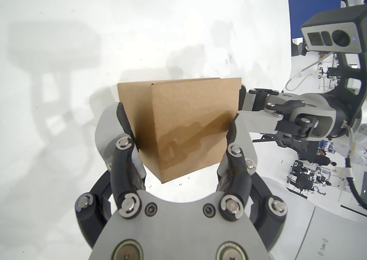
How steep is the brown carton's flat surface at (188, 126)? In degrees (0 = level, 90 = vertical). 14 degrees
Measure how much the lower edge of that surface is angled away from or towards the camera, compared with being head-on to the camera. away from the camera by 20 degrees
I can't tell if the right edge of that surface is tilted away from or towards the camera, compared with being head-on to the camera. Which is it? away from the camera
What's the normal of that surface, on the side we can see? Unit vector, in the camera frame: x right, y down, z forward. x=0.45, y=0.32, z=-0.84
